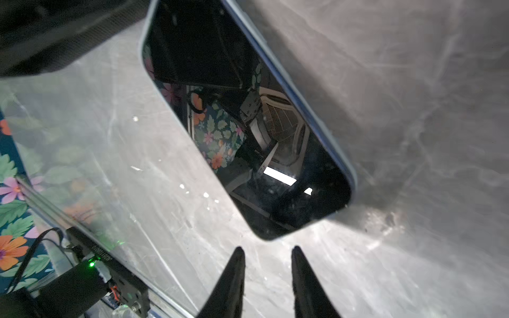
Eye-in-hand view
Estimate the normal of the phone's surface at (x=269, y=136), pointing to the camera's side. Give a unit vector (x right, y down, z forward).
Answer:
(-0.42, 0.33, -0.84)
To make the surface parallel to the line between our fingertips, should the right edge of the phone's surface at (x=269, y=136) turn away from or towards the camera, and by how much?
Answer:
Turn it away from the camera by 22°
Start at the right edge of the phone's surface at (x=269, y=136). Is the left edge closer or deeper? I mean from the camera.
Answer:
Deeper
